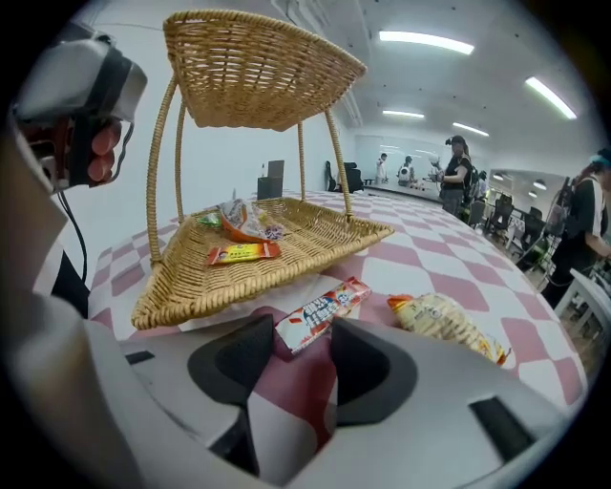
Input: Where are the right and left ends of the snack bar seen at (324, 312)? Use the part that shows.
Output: (364, 282) and (280, 341)
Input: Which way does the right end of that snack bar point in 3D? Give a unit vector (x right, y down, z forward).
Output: x=0.78, y=-0.24, z=0.58
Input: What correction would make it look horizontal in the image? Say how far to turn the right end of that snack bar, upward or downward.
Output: turn it down by 35 deg
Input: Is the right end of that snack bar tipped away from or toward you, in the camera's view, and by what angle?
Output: away by 34 deg
